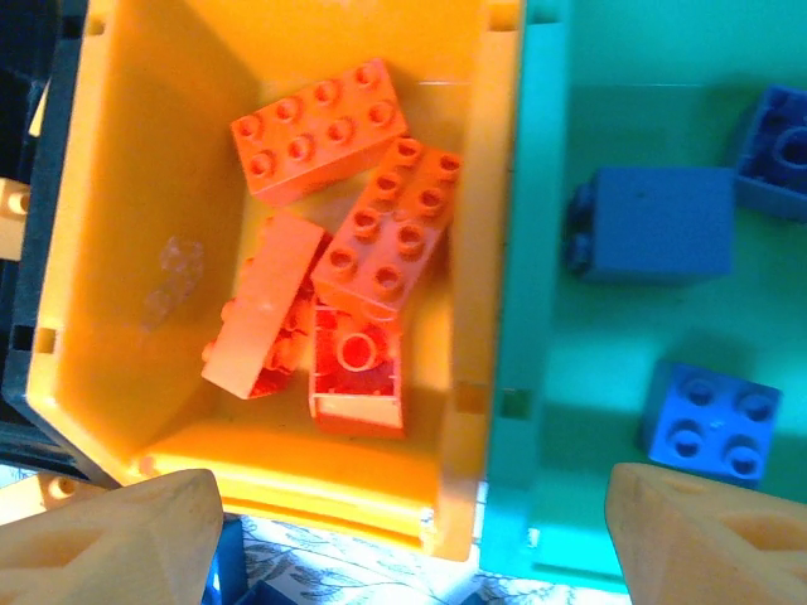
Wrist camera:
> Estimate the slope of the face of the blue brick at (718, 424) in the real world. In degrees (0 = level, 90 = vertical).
2°
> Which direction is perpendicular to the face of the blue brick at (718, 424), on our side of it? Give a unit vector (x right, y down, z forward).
[-0.22, -0.08, -0.97]
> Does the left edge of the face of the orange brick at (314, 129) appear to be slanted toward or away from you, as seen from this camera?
Away
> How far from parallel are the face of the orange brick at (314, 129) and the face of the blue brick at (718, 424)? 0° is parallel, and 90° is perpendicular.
2°
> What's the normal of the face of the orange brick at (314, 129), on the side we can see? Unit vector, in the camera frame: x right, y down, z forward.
[-0.19, -0.07, -0.98]
